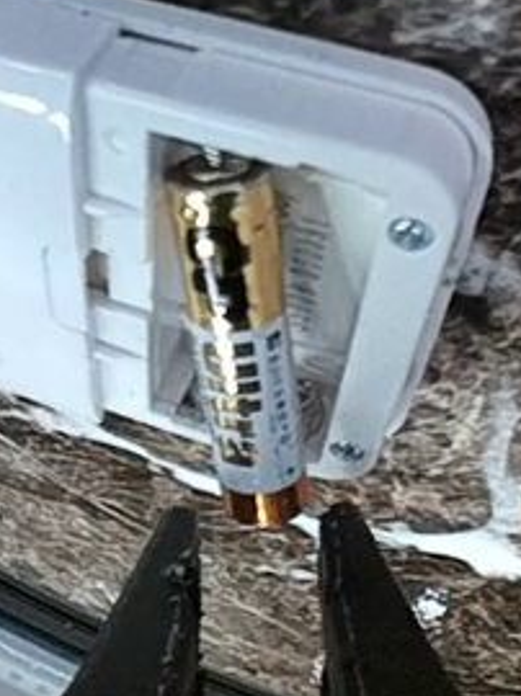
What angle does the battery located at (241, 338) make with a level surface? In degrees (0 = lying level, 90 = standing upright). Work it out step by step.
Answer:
Ends: lower (264, 526); upper (220, 150)
Axis, upper to lower (right, down, forward): (0.08, 0.79, 0.61)
Up: (-0.30, 0.74, -0.61)
Result: 11°
